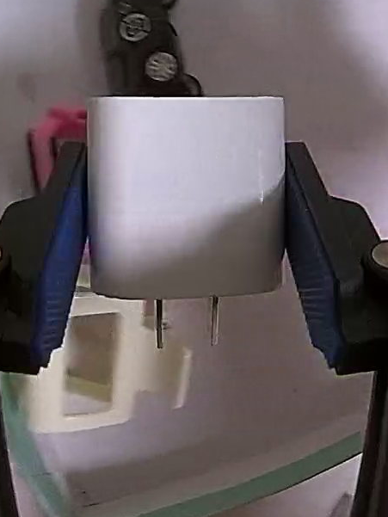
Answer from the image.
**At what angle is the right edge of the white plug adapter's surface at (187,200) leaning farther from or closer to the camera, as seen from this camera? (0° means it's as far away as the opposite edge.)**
8 deg farther from the camera.

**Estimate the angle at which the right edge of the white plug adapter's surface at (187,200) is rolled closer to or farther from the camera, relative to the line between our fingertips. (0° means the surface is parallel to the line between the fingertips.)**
6 deg farther from the camera.

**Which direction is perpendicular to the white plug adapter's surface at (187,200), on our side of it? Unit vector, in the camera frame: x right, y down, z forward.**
x=0.15, y=0.21, z=-0.97

